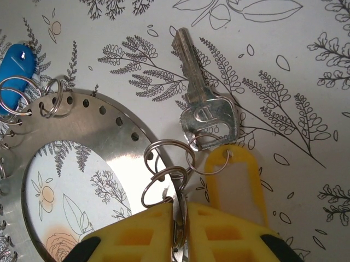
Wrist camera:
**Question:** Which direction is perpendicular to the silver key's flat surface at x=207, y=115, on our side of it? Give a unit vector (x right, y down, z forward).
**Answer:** (-0.38, 0.14, -0.91)

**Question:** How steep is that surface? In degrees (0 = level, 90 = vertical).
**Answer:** 4 degrees.

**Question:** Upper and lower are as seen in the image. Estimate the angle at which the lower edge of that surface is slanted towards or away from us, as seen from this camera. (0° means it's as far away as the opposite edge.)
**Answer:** 5 degrees away.

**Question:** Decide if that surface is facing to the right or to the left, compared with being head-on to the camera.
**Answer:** Left.

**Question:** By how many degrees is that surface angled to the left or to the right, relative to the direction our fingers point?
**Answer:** 23 degrees left.

